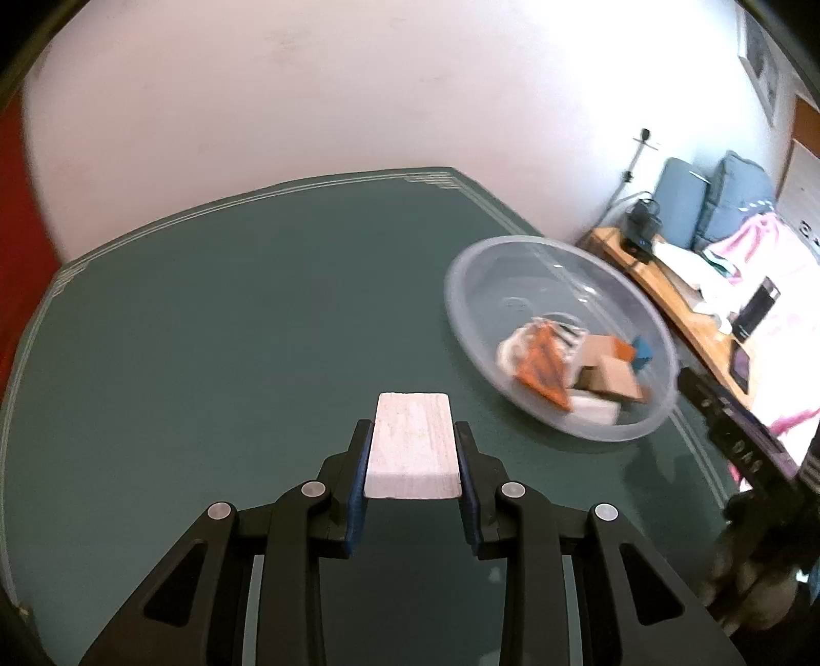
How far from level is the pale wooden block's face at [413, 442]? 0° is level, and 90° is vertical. 23 degrees
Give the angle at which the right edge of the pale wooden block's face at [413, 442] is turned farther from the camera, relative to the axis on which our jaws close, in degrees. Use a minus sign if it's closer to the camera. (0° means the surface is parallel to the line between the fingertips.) -3
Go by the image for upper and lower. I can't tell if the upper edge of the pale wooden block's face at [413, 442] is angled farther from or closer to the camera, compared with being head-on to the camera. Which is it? farther
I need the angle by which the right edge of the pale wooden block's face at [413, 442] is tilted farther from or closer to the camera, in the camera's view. 3 degrees closer
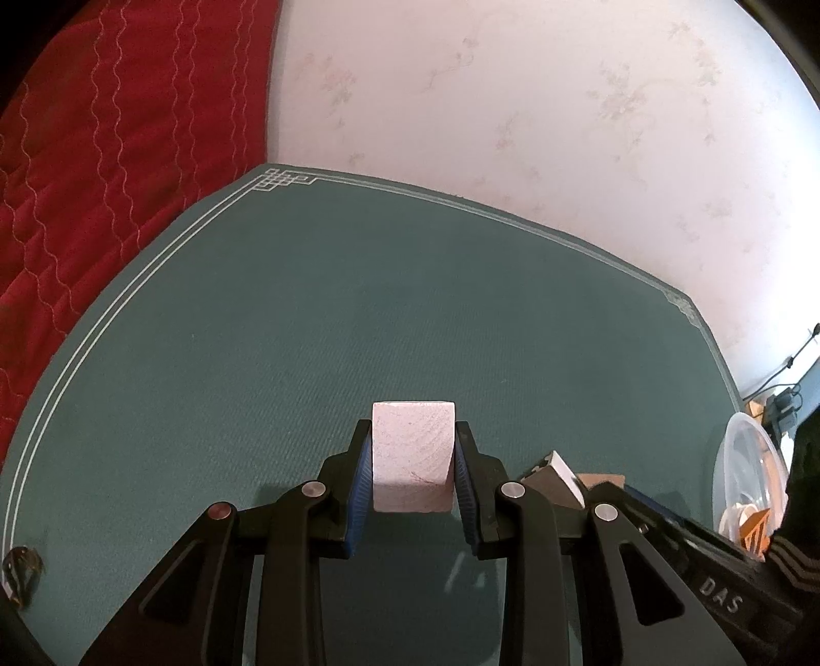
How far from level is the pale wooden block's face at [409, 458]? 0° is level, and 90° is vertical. 36 degrees
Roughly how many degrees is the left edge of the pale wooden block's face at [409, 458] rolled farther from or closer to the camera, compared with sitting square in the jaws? 5 degrees farther
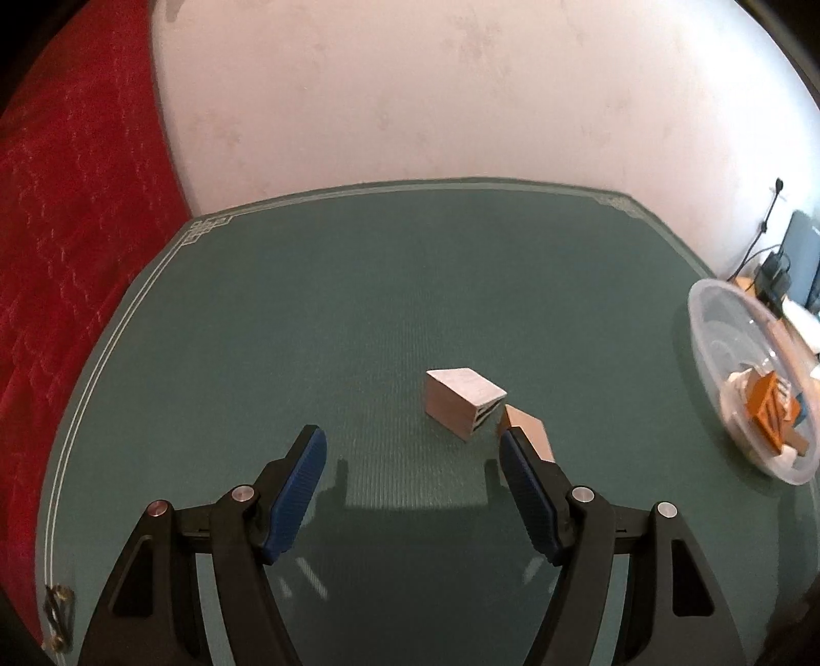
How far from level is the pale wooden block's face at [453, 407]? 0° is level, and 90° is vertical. 89 degrees
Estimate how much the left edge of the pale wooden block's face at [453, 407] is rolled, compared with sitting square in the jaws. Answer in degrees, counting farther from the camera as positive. 41
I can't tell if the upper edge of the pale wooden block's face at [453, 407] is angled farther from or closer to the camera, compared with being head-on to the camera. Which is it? closer
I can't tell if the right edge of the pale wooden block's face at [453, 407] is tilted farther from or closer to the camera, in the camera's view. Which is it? closer
